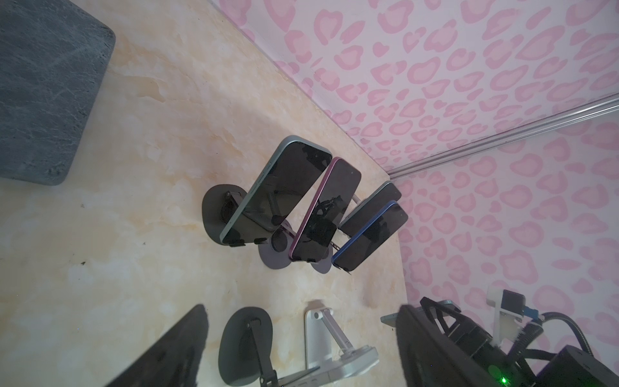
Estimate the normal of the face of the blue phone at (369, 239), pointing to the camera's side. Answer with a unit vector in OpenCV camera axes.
[0.35, 0.54, -0.76]
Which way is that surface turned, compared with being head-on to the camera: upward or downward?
down
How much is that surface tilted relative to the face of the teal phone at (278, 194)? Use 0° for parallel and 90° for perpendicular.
21 deg
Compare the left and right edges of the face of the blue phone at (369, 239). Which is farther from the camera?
right
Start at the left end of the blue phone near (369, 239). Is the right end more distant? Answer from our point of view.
no
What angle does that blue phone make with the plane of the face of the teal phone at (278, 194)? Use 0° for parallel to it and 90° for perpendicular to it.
6 deg
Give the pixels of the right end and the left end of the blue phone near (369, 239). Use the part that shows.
(402, 207) and (337, 270)
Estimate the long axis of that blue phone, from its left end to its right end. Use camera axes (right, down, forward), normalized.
[0.68, -0.71, -0.20]
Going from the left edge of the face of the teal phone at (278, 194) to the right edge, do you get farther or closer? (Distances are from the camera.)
farther
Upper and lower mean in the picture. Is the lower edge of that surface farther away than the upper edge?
yes
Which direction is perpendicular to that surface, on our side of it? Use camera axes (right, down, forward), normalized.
[0.48, 0.73, -0.49]
